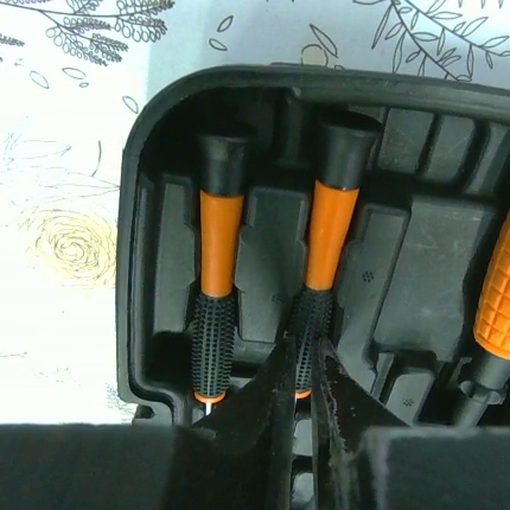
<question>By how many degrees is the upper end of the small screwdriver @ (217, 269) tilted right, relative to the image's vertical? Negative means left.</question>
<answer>3</answer>
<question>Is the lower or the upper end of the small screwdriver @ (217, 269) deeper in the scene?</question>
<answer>The lower end</answer>
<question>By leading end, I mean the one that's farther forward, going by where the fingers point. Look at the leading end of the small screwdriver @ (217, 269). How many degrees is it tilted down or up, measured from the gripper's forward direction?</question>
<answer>Up by 74 degrees</answer>
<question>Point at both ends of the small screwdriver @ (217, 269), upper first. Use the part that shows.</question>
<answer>(224, 122) and (210, 413)</answer>
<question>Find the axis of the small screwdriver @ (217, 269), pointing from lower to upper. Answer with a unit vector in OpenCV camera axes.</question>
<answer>(0.09, -0.86, -0.50)</answer>
